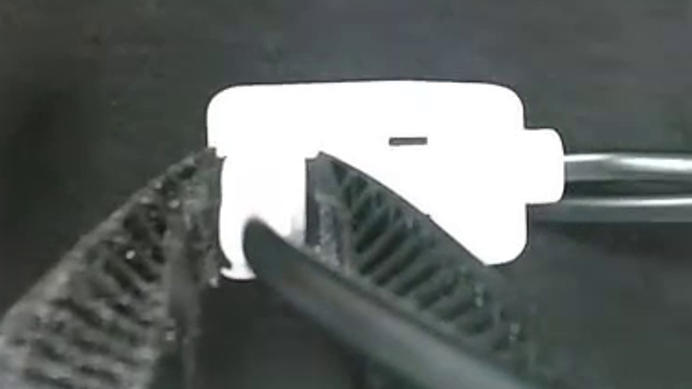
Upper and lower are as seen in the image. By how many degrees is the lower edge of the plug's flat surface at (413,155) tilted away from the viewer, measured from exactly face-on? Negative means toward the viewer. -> -7
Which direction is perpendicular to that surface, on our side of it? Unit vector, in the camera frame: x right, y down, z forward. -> [0.01, -0.07, -1.00]
